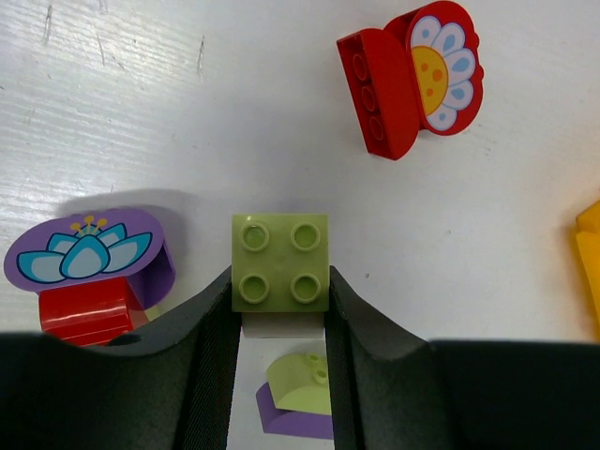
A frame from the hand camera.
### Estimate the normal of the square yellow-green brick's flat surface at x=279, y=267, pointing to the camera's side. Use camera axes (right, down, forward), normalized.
(0.01, 0.04, -1.00)

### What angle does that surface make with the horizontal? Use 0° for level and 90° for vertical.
22°.

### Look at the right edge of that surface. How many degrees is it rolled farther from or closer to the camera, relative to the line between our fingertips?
Farther by 1°.

